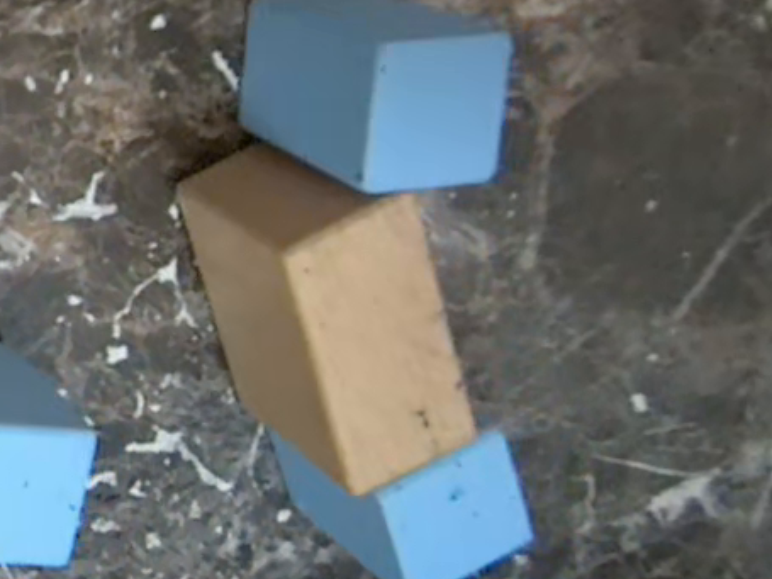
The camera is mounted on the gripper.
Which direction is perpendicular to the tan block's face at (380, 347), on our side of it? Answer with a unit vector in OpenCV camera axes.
x=0.68, y=0.42, z=-0.60
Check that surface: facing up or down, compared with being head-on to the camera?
down
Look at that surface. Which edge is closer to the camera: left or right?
left
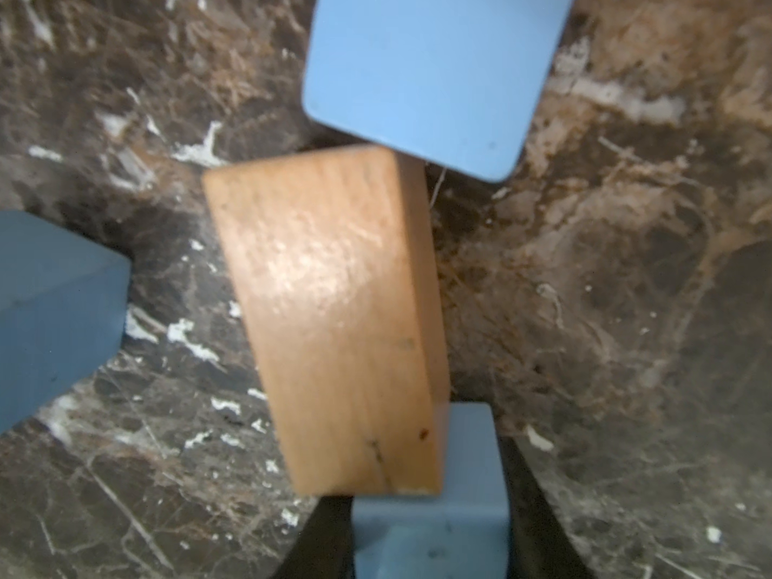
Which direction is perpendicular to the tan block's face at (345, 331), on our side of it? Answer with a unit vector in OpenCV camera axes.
x=-0.19, y=0.40, z=-0.90
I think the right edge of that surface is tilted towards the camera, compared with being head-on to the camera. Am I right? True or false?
true
